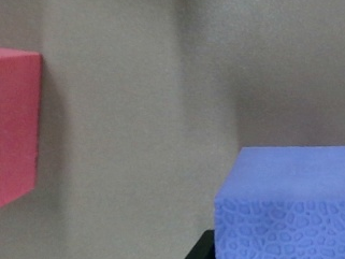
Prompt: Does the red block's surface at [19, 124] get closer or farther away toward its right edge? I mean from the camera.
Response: Farther away.

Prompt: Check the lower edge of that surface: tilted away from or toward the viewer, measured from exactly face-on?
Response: Away from the viewer.

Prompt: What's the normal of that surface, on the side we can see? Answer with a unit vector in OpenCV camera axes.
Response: (0.95, 0.13, -0.27)

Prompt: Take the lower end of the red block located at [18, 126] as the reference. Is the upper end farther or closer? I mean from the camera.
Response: Closer.

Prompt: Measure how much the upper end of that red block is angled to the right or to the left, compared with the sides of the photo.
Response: 2 deg to the right.

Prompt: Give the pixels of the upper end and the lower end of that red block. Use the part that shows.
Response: [21, 50] and [16, 204]

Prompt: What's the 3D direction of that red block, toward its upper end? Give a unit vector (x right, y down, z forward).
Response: (0.06, -0.96, -0.27)

